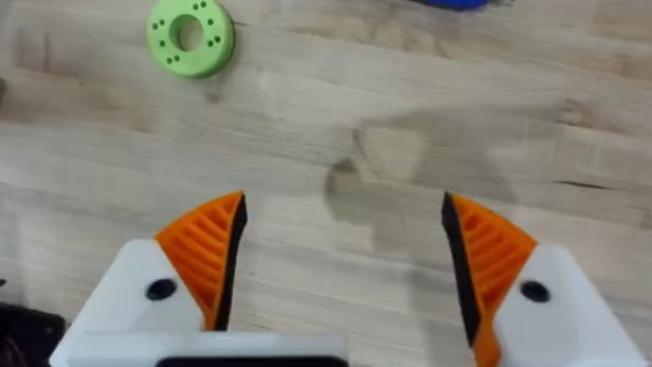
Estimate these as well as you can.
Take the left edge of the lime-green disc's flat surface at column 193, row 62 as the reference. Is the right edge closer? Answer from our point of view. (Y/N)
Y

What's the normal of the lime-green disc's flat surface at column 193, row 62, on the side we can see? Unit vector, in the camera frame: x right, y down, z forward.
(-0.14, 0.13, -0.98)

